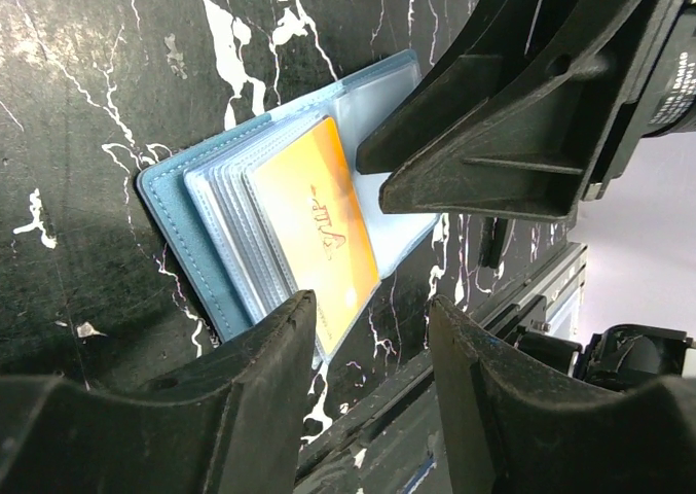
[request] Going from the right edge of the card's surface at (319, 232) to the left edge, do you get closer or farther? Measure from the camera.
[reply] closer
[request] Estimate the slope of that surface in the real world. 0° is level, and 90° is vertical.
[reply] 7°
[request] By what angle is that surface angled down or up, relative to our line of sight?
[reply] 3° down
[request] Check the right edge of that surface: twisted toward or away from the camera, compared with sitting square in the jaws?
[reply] away
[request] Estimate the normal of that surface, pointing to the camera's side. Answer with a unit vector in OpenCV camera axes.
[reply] x=0.81, y=0.06, z=-0.58
